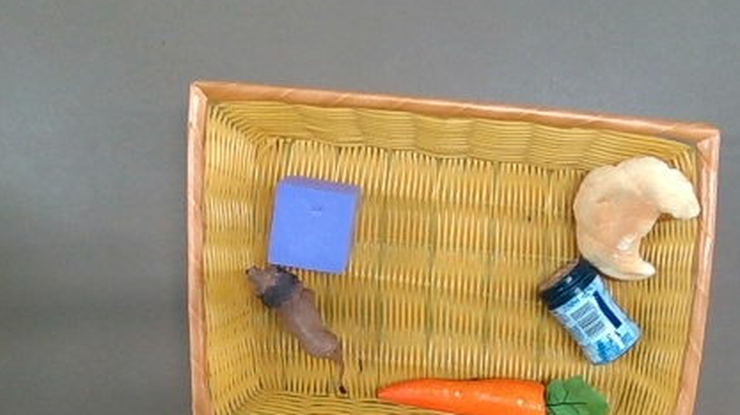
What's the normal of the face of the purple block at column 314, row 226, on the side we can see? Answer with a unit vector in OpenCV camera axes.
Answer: [-0.09, 0.06, -0.99]
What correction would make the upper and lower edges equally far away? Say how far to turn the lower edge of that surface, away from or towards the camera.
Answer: Turn it towards the camera by 5°.
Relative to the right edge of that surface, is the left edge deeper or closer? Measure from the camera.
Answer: Deeper.
